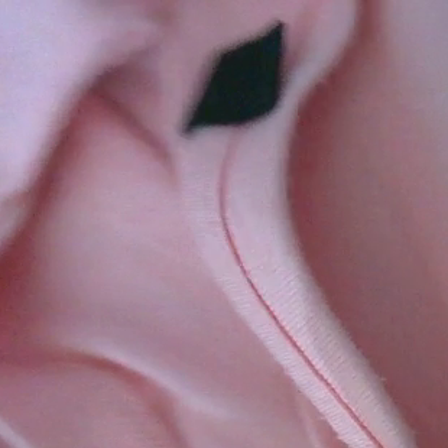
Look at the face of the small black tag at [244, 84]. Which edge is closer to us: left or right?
The right edge
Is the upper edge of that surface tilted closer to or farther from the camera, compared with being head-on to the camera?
Farther from the camera
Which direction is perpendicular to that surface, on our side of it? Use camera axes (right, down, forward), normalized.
[-0.50, -0.31, -0.81]
